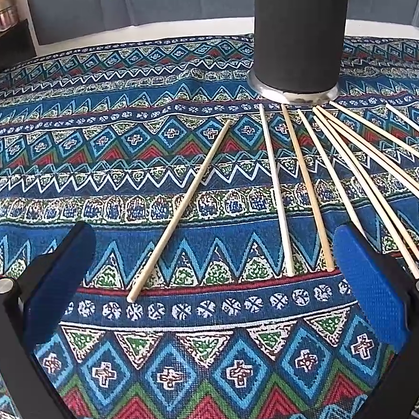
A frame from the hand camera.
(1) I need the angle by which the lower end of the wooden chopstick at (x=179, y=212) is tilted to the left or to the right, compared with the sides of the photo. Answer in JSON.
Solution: {"direction": "left", "degrees": 29}
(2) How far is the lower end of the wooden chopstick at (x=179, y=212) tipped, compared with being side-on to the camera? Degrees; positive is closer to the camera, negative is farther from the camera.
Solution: 36
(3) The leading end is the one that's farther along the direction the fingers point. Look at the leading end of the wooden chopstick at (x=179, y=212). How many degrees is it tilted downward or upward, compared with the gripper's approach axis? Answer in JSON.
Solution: {"direction": "up", "degrees": 25}
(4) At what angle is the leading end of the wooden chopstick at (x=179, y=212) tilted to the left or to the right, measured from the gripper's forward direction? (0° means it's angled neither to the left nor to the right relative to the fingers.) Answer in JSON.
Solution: {"direction": "right", "degrees": 22}
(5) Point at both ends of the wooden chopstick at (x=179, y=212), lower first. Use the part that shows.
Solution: (x=129, y=302) and (x=229, y=120)
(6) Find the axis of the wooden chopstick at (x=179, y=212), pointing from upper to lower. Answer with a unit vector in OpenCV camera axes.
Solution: [-0.35, 0.75, -0.56]
